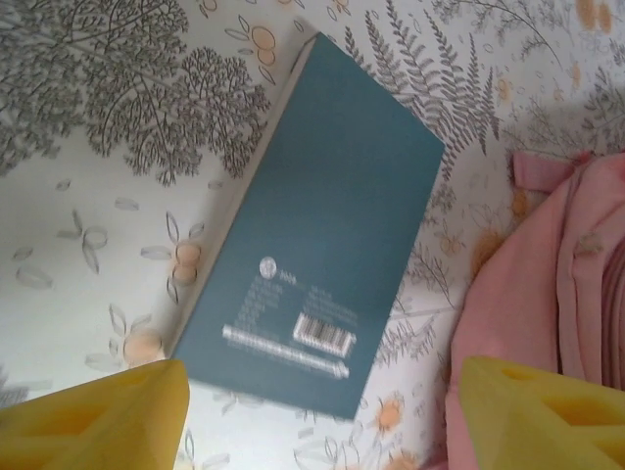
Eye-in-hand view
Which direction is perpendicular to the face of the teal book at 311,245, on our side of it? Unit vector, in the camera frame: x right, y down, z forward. x=0.54, y=0.00, z=-0.84
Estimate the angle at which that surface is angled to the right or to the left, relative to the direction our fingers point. 37° to the right
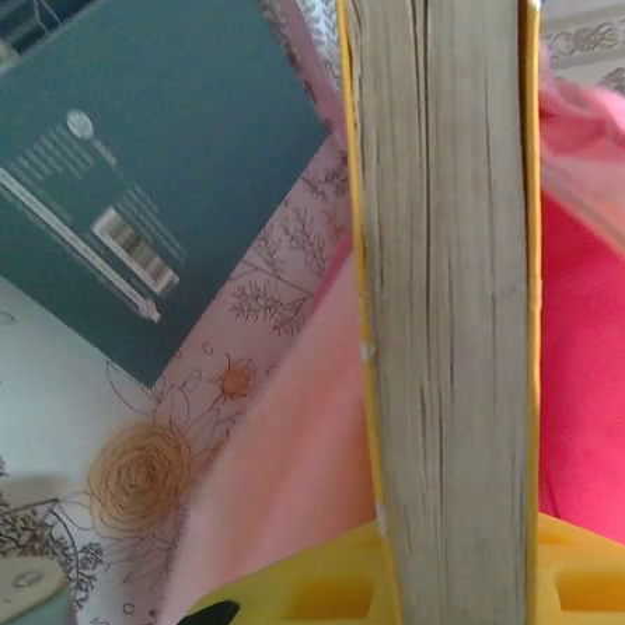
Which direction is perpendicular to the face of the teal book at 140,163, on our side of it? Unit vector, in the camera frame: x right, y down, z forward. x=0.77, y=0.03, z=-0.63
